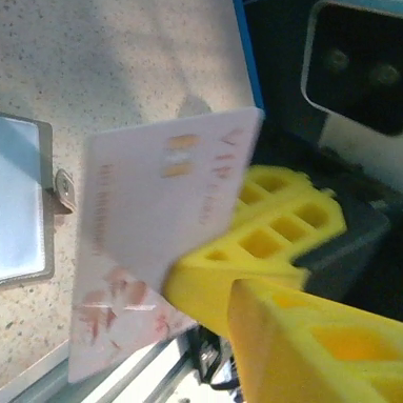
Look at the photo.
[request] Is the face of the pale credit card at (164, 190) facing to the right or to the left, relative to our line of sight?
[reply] right
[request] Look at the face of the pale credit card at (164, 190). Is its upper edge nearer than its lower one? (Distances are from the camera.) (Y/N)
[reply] Y
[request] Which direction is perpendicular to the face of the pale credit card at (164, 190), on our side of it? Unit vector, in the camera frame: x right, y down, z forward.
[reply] x=0.63, y=0.54, z=-0.56
